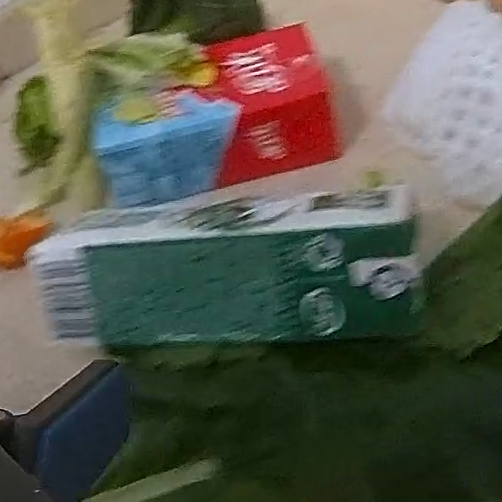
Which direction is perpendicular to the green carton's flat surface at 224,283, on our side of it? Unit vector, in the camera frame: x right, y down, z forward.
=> x=-0.23, y=0.27, z=-0.94
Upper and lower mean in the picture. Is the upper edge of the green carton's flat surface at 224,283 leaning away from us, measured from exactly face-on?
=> No.
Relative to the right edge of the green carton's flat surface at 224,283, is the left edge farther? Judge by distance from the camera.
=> Yes.
